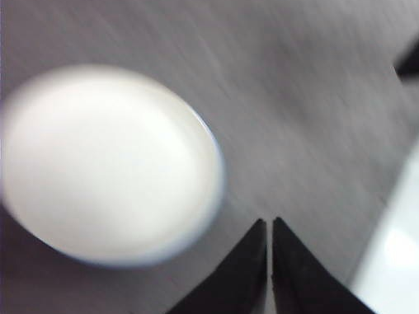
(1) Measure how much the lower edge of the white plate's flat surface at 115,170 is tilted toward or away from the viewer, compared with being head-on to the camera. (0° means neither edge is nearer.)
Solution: Toward the viewer by 23°.
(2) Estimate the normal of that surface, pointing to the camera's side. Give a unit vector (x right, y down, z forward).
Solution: (0.18, -0.42, -0.89)
